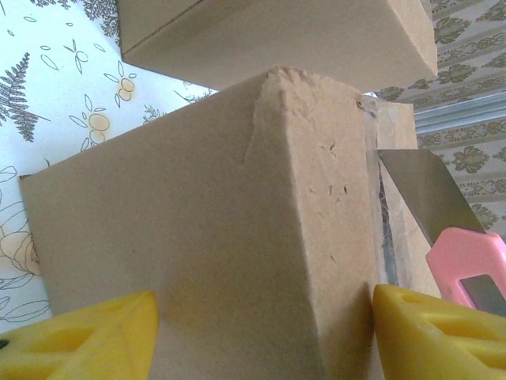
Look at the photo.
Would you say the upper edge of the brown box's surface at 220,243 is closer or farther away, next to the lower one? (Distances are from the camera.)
closer
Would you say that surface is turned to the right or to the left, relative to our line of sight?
to the left
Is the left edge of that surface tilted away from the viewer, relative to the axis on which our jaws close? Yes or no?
yes
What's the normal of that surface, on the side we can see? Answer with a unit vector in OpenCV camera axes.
(-0.58, 0.12, -0.80)
